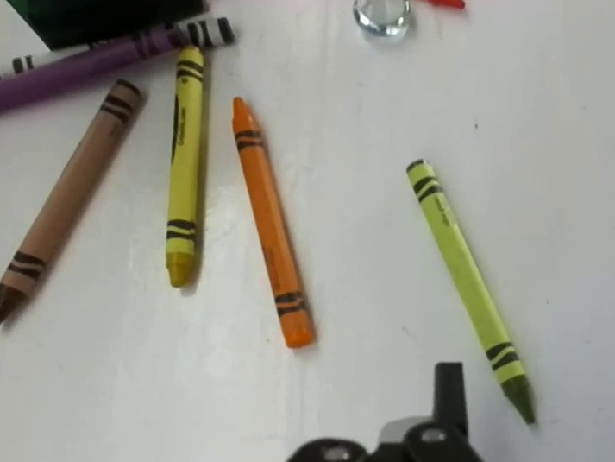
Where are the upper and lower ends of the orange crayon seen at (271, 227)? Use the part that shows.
(238, 97) and (301, 347)
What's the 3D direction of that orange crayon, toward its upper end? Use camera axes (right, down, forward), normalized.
(-0.22, -0.87, 0.45)
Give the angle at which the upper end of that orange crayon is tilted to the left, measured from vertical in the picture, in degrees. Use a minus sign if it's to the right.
14
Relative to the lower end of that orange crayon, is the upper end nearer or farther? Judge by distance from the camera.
Farther.
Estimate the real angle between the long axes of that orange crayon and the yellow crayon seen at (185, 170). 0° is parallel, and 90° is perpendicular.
13 degrees.
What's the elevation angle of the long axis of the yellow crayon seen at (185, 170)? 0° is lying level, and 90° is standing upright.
1 degree.
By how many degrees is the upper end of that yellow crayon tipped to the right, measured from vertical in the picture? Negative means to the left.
3
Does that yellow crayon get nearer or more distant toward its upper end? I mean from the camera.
More distant.
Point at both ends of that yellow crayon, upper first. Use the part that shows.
(191, 46) and (179, 287)
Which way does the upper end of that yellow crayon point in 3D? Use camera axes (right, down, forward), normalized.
(0.01, -0.91, 0.41)
